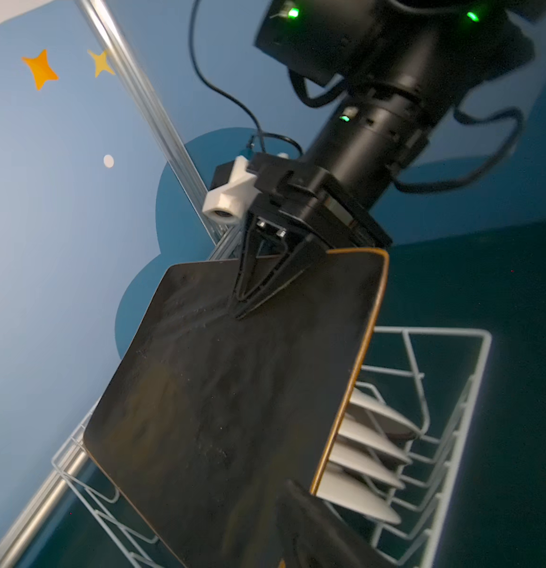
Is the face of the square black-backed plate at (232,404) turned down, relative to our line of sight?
No
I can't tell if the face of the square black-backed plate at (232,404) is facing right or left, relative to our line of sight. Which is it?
Left
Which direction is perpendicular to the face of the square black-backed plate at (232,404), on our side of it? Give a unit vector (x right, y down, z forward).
[-0.45, -0.52, -0.73]
